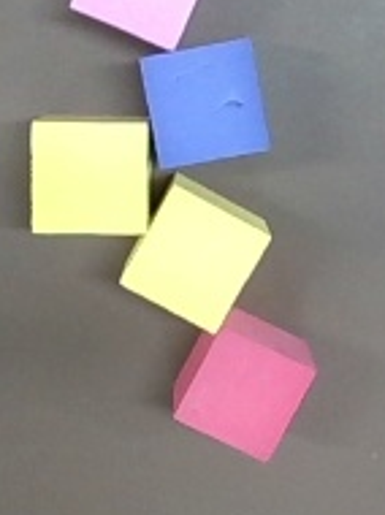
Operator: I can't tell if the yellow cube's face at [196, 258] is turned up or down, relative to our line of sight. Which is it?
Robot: down
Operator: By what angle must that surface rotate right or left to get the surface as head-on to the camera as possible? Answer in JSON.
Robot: {"turn": "right", "degrees": 3}
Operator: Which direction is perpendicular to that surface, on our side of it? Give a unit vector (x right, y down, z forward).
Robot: [-0.06, 0.21, -0.98]
